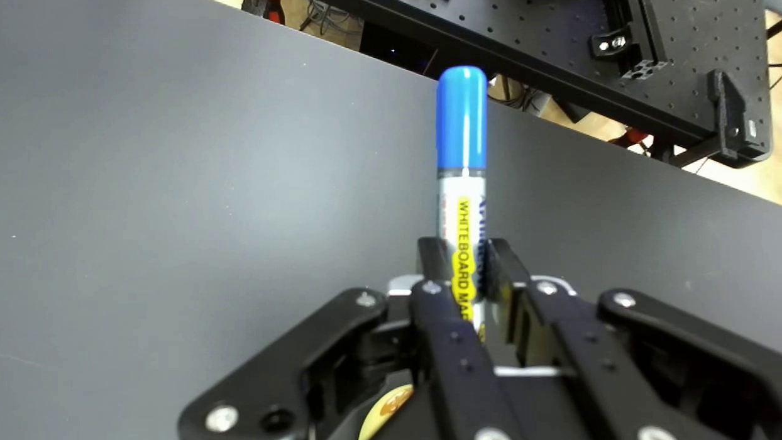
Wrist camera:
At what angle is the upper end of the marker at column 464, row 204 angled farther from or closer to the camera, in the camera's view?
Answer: 6° farther from the camera.
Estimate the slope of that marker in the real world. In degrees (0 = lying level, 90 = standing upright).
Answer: 12°.
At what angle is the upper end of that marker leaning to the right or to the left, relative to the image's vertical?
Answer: 2° to the left.
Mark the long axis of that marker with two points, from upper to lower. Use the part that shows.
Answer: column 459, row 66 and column 468, row 339
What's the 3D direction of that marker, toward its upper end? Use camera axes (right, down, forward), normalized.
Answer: (-0.02, -1.00, 0.07)
